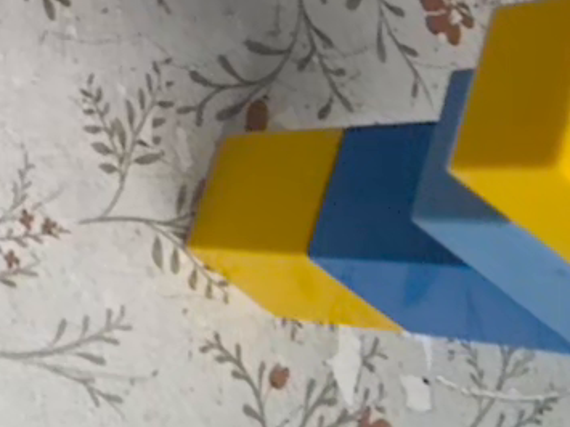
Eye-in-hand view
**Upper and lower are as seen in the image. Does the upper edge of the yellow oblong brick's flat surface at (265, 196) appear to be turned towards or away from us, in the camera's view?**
Away from us.

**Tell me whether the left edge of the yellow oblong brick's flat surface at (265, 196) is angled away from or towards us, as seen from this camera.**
Away from us.

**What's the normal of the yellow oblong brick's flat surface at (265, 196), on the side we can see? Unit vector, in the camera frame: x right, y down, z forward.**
(-0.61, -0.41, -0.67)

